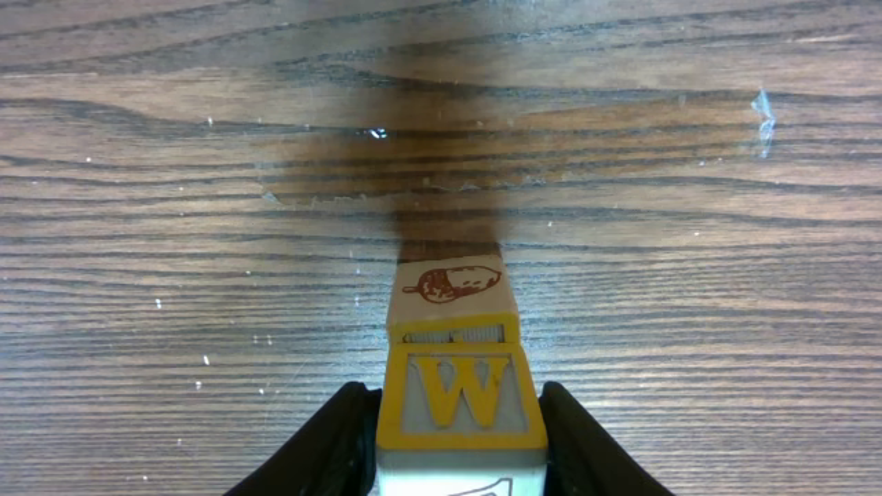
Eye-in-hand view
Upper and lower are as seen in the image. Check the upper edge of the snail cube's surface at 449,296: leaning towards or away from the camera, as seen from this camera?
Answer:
away from the camera
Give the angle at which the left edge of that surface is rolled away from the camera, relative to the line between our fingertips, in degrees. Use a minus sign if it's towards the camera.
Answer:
6
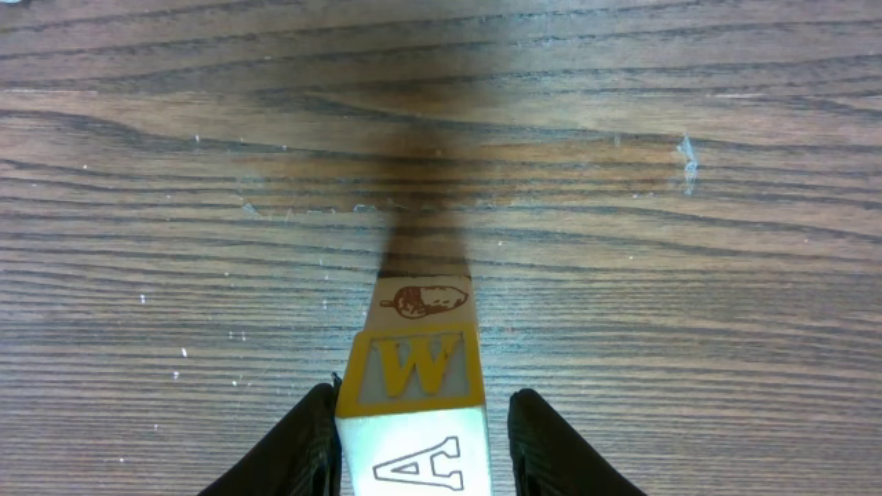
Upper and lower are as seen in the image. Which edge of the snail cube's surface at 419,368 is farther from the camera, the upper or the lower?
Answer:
the upper edge
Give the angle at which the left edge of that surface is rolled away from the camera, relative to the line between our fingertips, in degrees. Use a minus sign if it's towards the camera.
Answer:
2
